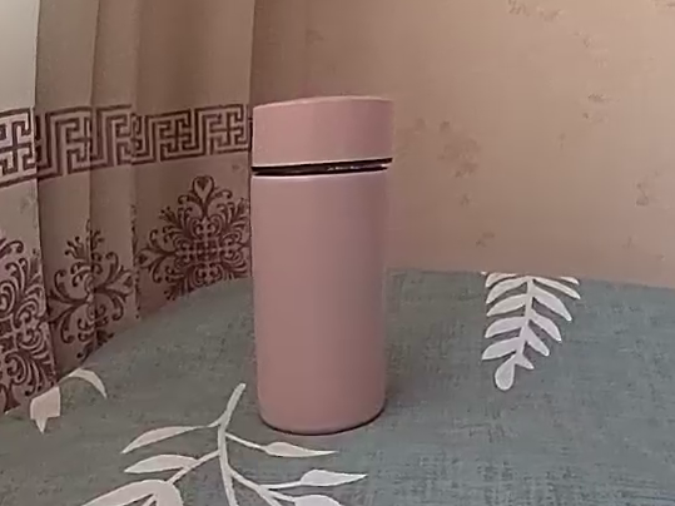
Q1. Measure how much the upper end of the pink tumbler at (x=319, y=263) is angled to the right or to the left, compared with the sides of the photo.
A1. 2 degrees left

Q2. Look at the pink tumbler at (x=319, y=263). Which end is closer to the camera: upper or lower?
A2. Upper

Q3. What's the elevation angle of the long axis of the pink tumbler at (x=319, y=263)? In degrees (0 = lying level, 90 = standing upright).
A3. 87 degrees

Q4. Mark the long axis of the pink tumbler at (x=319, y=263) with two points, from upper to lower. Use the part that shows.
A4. (x=316, y=97) and (x=330, y=432)

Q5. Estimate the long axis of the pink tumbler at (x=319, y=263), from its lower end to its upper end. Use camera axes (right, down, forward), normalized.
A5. [-0.06, -0.98, -0.20]

